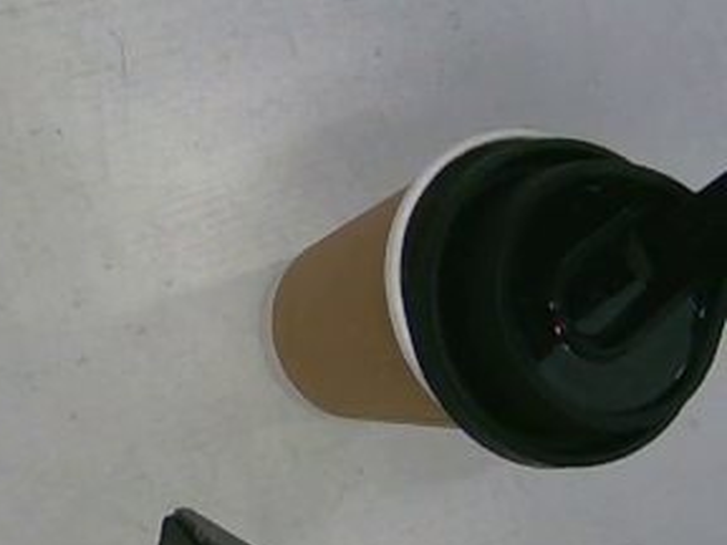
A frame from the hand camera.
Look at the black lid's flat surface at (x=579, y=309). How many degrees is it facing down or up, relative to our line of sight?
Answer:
7° up
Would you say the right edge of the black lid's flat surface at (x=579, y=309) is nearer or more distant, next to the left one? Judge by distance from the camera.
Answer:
More distant
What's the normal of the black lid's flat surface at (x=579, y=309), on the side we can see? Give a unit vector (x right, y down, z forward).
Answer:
(0.58, -0.12, -0.80)
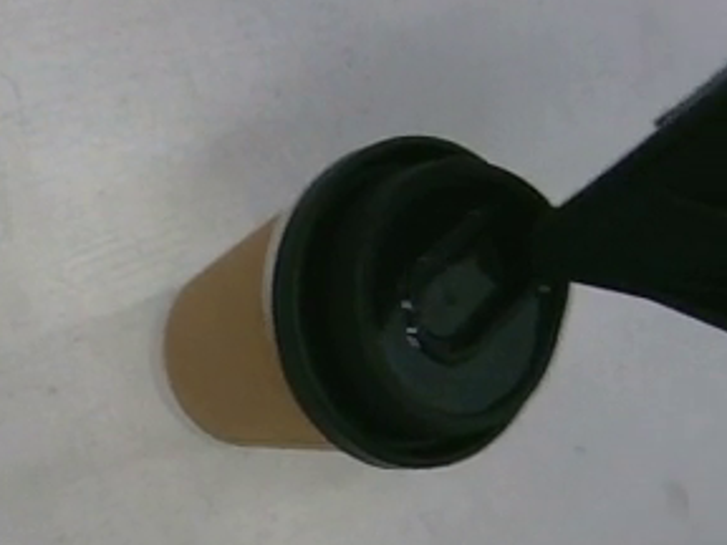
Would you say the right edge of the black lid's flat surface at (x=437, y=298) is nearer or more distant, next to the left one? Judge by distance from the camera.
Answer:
More distant
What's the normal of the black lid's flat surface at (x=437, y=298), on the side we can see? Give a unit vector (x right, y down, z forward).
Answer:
(0.63, -0.16, -0.76)
